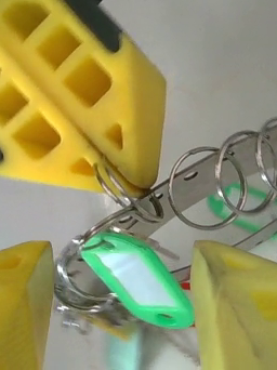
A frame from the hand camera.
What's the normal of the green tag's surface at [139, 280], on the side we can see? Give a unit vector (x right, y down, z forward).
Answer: x=-0.24, y=0.60, z=-0.76
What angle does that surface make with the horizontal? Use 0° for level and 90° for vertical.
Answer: 52°
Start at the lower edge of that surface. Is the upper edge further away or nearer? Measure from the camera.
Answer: Nearer
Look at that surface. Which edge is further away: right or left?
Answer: Left
